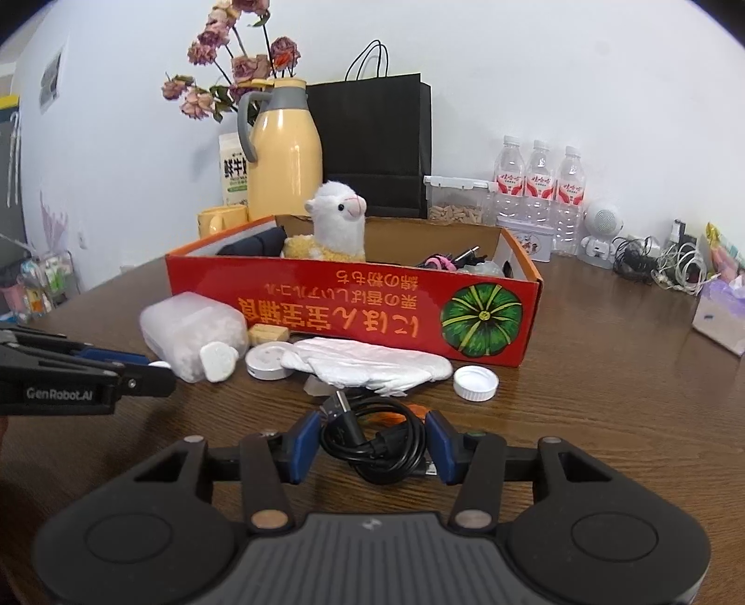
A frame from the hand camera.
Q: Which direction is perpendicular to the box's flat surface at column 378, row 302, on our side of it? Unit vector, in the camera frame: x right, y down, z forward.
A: [-0.23, 0.40, -0.88]
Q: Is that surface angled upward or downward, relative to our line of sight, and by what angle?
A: Down by 24°
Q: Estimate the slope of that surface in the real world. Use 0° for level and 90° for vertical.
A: 88°
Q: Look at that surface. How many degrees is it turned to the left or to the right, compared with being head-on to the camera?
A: Left by 14°
